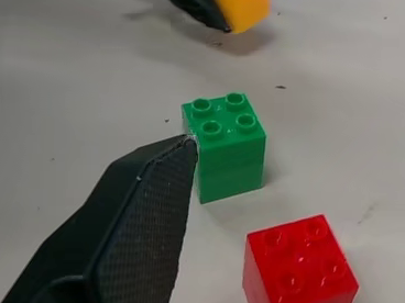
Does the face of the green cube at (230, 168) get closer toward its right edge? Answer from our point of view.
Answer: No.
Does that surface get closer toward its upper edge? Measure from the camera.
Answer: Yes.
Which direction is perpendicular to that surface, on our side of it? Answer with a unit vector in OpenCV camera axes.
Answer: (0.27, 0.68, -0.69)
